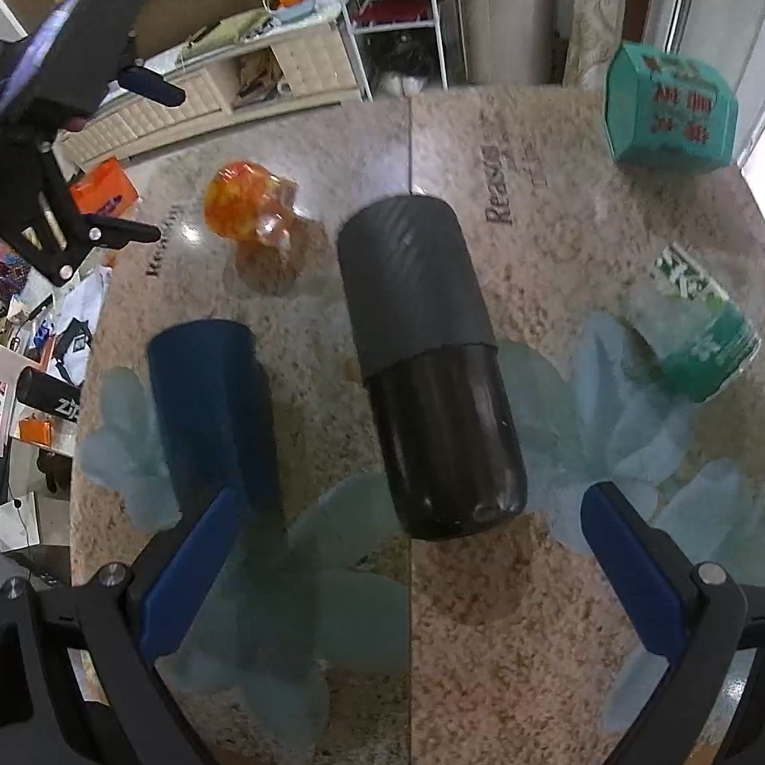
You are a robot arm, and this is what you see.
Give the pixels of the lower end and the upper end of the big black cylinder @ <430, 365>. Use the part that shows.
<473, 533> and <386, 198>
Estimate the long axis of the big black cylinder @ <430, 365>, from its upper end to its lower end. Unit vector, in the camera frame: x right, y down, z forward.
x=0.22, y=0.95, z=-0.20
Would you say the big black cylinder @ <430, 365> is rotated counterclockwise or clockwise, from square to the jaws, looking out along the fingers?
Counterclockwise
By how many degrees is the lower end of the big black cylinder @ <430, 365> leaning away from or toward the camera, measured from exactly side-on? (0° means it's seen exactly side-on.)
Toward by 15 degrees
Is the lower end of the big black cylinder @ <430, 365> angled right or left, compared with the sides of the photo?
Right
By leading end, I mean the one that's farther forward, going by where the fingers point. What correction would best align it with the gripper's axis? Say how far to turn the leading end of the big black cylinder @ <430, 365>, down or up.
Turn it down by 62 degrees
